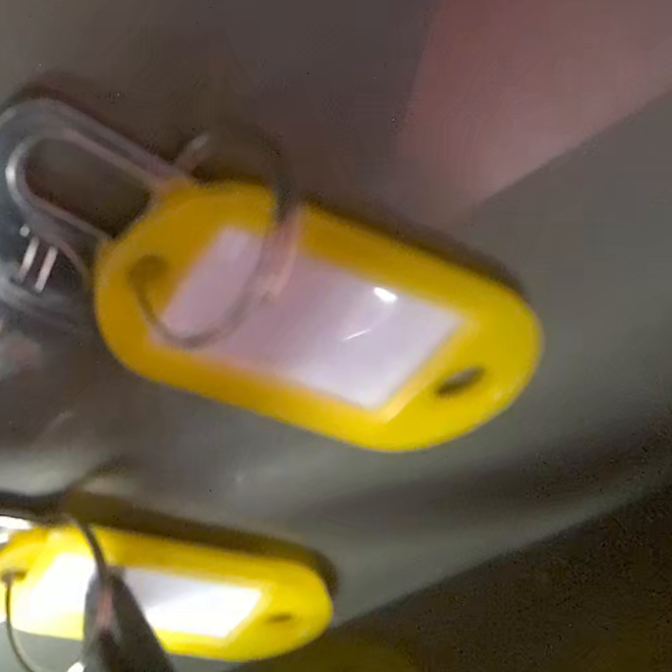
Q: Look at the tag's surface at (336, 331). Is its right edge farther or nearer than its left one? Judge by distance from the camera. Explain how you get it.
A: Normal (right, down, forward): [0.37, 0.61, -0.70]
Result: farther
